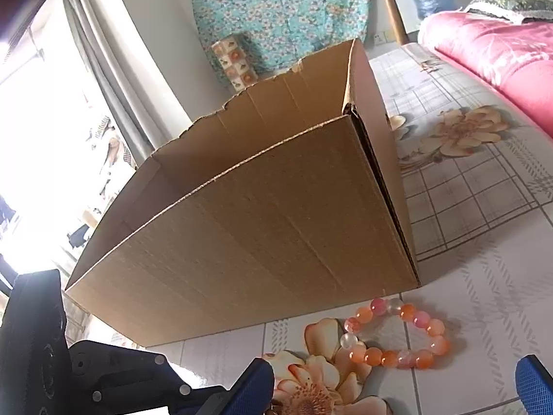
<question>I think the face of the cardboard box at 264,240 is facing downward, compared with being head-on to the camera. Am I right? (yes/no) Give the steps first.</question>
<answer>Normal (right, down, forward): (-0.15, 0.67, -0.73)
Result: yes</answer>
